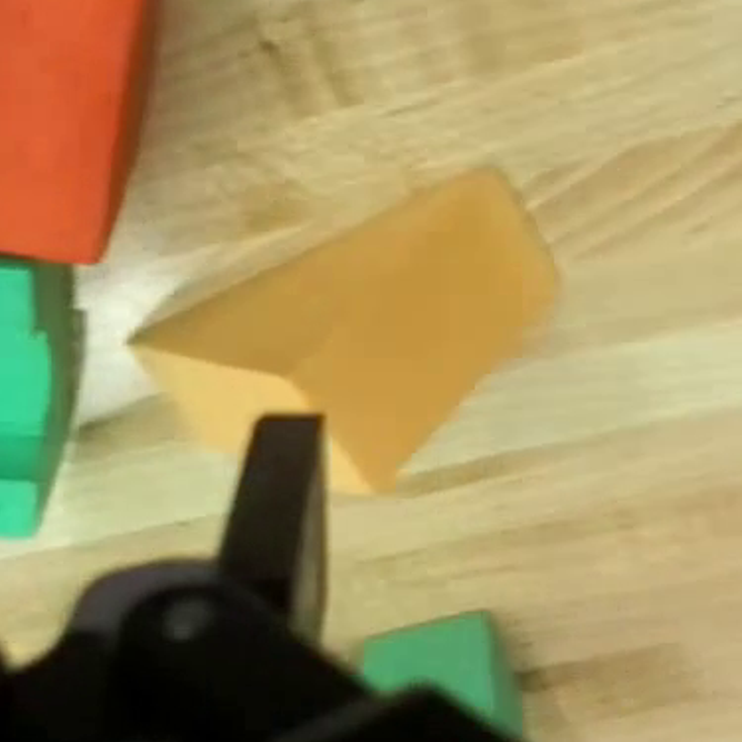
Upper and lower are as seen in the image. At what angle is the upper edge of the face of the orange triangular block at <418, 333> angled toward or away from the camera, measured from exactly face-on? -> 4° toward the camera
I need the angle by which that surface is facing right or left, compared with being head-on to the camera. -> 38° right
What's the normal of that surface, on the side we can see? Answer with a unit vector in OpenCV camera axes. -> (0.59, 0.07, -0.80)
